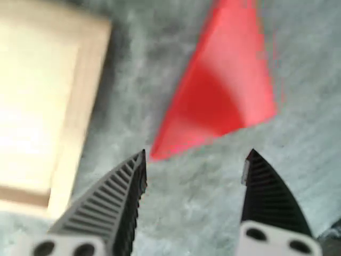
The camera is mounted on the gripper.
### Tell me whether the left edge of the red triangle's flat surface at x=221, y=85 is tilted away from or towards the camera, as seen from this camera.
towards

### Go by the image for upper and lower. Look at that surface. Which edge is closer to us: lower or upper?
upper

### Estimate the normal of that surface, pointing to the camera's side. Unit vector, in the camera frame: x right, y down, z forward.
(0.10, 0.55, -0.83)

